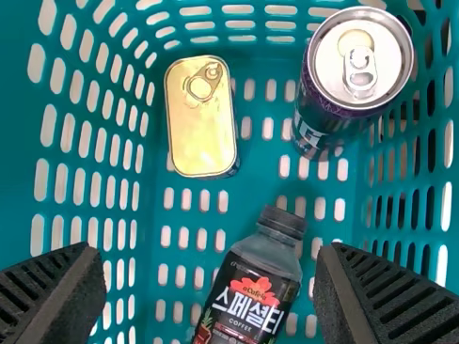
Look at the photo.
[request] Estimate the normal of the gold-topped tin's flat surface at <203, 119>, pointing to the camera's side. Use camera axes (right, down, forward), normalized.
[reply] (-0.10, -0.15, -0.98)
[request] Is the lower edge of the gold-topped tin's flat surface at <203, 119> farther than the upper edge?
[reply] No.
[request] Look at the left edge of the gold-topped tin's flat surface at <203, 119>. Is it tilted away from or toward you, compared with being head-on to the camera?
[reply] Away.
